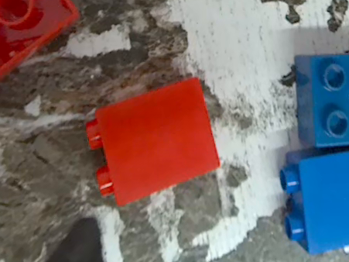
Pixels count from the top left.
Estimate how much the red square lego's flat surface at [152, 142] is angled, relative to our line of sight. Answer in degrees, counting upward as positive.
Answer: -7
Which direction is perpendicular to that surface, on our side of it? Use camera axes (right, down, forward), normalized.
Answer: (0.10, 0.11, -0.99)
